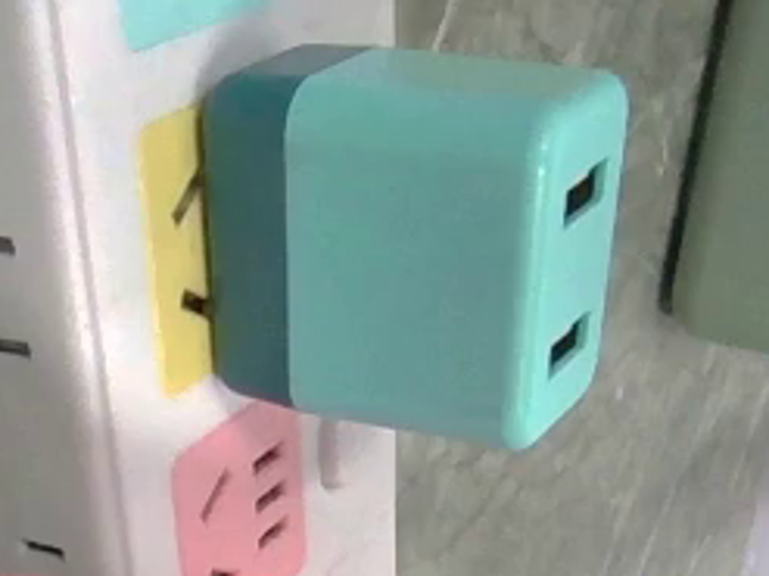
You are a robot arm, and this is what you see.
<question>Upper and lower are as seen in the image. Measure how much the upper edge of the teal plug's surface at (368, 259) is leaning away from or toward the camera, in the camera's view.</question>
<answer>18 degrees toward</answer>
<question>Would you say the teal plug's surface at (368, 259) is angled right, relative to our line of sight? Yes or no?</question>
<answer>no</answer>
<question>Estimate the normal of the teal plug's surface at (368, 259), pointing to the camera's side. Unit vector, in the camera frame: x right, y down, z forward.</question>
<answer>[-0.45, 0.30, -0.84]</answer>
